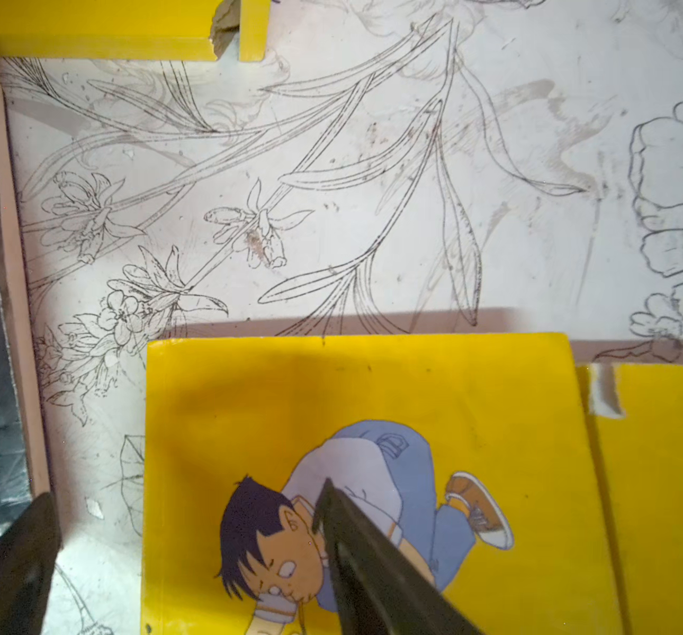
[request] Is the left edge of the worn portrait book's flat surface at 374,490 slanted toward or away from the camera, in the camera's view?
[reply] Toward
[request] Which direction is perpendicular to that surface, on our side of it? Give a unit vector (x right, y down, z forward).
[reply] x=0.23, y=-0.15, z=-0.96
